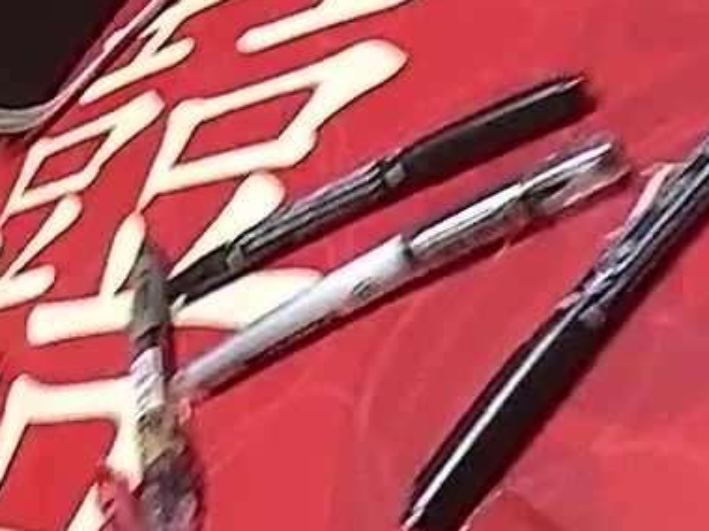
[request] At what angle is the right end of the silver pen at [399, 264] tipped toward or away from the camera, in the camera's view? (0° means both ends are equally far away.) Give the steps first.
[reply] Ends: right [624, 153]; left [182, 389]
Axis, left to right (right, down, forward): [0.76, -0.39, -0.52]
Result: Toward the camera by 31 degrees
